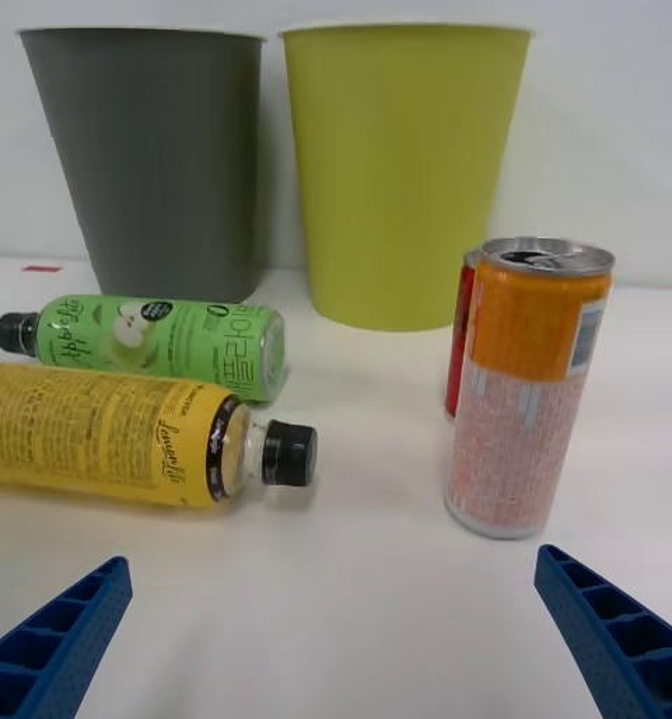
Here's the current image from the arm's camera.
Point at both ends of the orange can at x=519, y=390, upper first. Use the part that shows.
x=547, y=238 and x=491, y=536
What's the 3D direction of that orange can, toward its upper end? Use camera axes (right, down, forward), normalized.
[0.00, -0.90, -0.43]
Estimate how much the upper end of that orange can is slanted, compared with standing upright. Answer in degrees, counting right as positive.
-1
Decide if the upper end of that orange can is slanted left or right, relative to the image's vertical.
Right.
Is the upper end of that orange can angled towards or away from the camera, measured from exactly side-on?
Towards.
